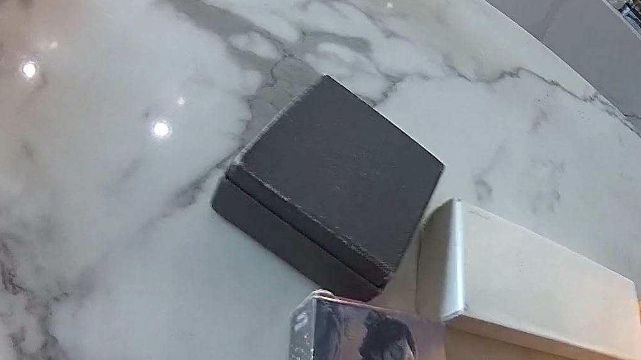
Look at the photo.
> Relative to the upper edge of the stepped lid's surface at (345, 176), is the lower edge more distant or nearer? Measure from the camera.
nearer
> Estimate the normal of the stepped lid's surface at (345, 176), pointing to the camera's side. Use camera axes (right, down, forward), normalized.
[0.40, -0.54, -0.75]
